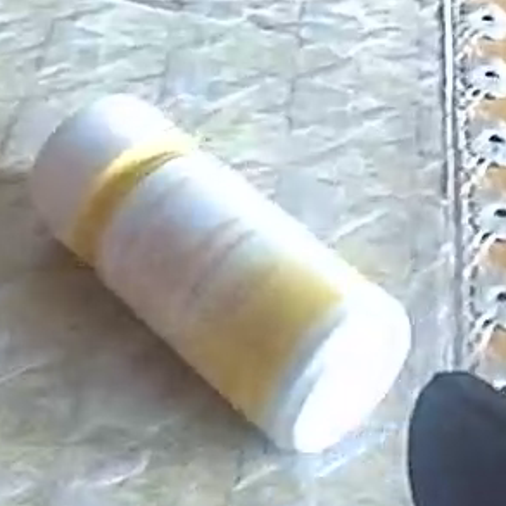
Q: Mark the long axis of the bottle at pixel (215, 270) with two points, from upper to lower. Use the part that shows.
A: (65, 120) and (364, 421)
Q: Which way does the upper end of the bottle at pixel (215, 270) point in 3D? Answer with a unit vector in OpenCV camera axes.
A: x=-0.64, y=-0.62, z=0.45
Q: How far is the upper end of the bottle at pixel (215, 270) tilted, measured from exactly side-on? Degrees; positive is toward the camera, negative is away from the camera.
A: -28
